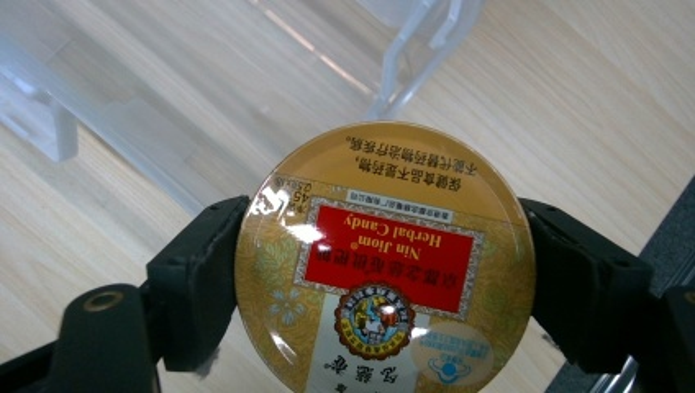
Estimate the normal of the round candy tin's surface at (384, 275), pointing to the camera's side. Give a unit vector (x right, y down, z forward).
[-0.08, 0.00, -1.00]
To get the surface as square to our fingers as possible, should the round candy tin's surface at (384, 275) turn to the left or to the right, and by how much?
Turn it 5 degrees right.
